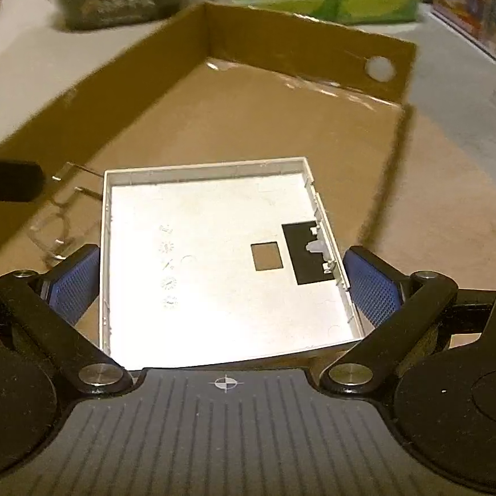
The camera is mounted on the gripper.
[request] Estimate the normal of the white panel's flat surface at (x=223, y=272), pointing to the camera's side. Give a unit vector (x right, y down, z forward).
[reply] (0.09, -0.49, -0.87)
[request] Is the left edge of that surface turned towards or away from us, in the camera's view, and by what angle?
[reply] 3 deg towards us.
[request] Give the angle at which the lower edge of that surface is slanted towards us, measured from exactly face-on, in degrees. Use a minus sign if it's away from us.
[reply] 26
